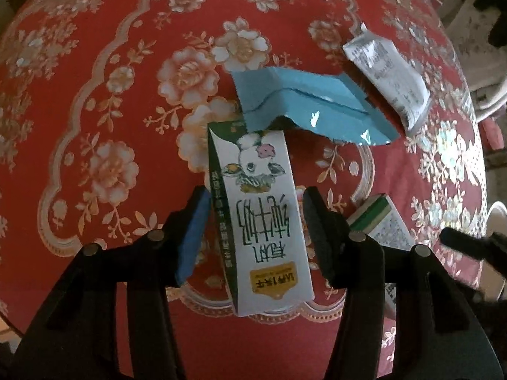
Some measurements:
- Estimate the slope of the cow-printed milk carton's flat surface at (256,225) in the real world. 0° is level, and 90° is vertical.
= 2 degrees
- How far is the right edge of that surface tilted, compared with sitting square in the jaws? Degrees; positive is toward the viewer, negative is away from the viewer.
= -7
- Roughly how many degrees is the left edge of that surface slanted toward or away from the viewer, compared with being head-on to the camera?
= 8 degrees toward
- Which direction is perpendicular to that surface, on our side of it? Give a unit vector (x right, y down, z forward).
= (0.13, -0.14, -0.98)
